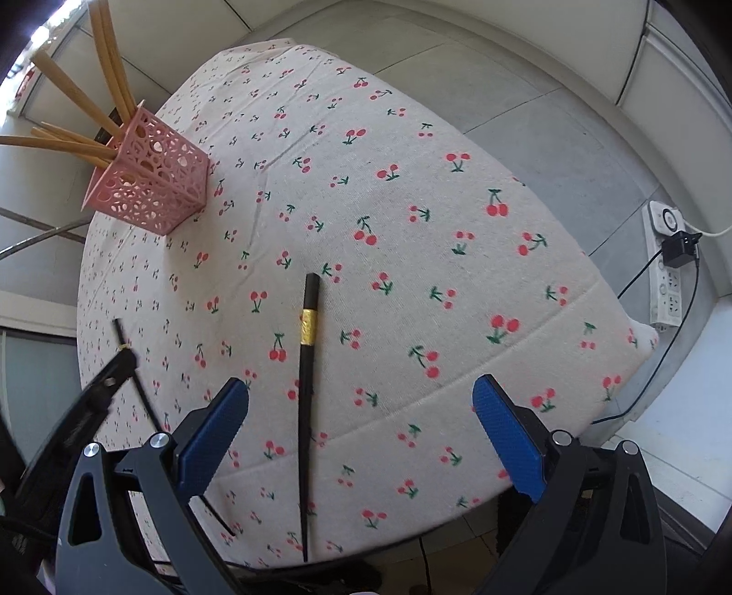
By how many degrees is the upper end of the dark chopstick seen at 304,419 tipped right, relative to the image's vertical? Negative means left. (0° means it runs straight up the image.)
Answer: 1
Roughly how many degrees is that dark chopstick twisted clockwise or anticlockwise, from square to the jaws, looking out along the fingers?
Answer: Clockwise by 3 degrees.
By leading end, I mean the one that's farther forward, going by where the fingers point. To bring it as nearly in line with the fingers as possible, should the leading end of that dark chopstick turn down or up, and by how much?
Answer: Turn it down by 67 degrees.
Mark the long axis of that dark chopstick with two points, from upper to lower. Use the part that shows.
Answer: 313,273 and 306,562
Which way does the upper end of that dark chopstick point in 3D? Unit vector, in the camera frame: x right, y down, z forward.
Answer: x=0.06, y=-0.99, z=0.15
